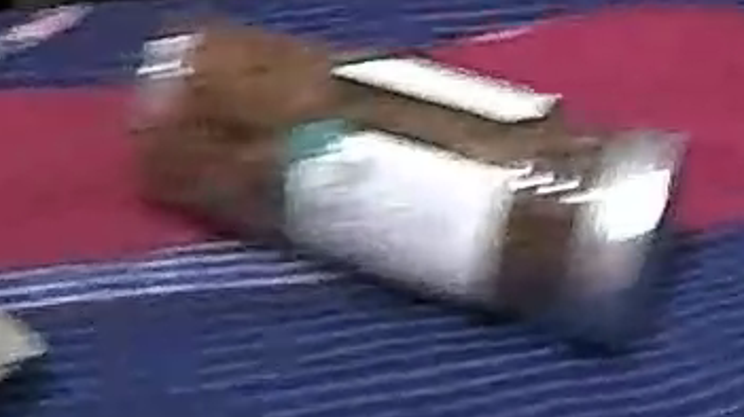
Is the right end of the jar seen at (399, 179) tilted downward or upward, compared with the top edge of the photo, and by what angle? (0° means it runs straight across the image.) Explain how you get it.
Ends: right (667, 262); left (131, 93)
Result: down by 17°
